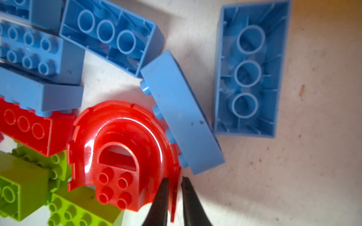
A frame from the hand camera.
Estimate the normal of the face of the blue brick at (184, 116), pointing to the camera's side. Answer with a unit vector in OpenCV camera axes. x=-0.17, y=0.15, z=-0.97
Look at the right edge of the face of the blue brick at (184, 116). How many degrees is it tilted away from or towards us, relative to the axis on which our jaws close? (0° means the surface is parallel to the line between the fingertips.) towards by 14 deg
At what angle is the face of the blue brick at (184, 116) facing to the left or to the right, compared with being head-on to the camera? left by 8 deg
